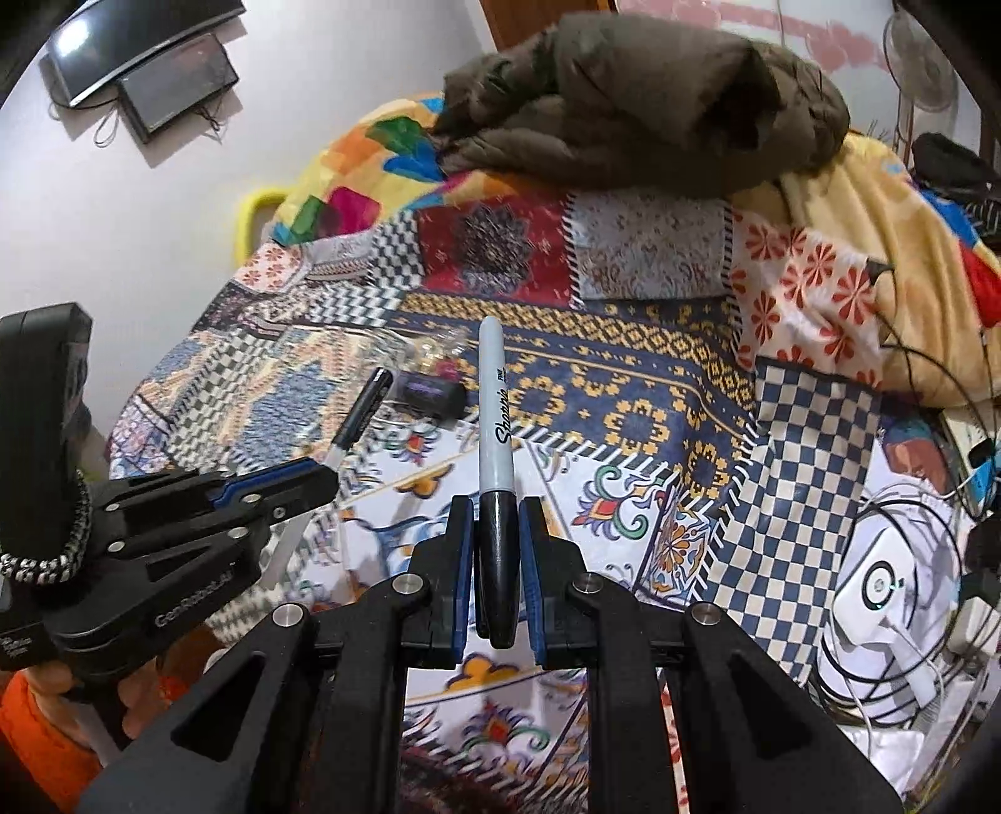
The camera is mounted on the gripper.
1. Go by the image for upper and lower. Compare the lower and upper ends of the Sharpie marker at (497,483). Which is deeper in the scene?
Upper.
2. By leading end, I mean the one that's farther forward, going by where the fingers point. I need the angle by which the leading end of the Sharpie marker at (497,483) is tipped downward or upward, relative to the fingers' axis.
Up by 39 degrees.
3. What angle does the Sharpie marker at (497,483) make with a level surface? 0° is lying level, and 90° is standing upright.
2 degrees.
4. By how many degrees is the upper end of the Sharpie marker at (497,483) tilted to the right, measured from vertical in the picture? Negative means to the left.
-2
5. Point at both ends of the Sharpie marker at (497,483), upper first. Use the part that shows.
(490,316) and (502,649)
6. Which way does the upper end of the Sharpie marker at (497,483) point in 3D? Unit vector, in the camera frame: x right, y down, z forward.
[-0.04, -0.79, 0.61]
